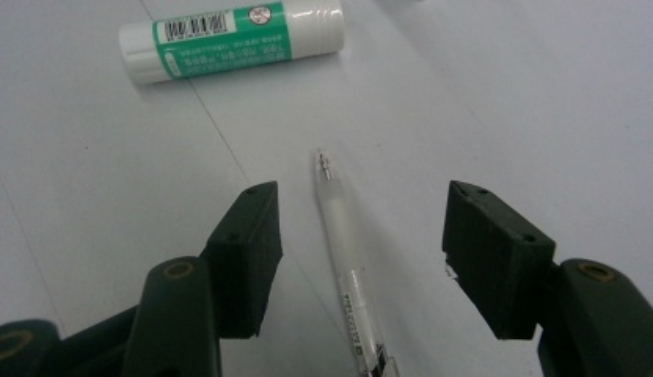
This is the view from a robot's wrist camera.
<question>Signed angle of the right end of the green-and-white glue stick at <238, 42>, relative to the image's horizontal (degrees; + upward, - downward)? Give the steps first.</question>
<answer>Ends: right <344, 30>; left <121, 56>
Result: 7</answer>
